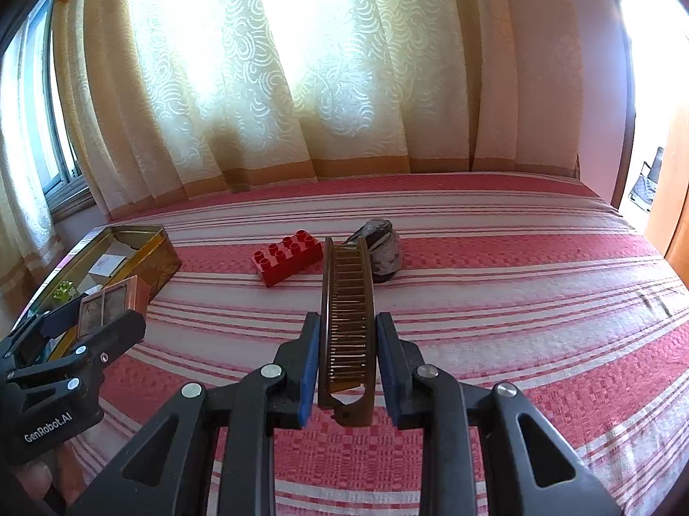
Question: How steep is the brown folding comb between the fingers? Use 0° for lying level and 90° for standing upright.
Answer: 11 degrees

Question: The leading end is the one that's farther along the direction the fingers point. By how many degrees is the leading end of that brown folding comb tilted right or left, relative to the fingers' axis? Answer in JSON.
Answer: {"direction": "right", "degrees": 1}

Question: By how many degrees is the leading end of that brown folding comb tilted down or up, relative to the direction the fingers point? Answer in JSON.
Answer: {"direction": "up", "degrees": 33}

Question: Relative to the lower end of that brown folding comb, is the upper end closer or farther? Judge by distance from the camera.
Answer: Farther

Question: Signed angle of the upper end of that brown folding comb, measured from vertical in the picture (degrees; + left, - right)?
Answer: -1

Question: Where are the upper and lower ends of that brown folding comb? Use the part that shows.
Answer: 348,237 and 345,426

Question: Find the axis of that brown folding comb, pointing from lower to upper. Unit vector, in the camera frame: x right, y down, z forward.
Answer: [0.02, -0.76, 0.65]

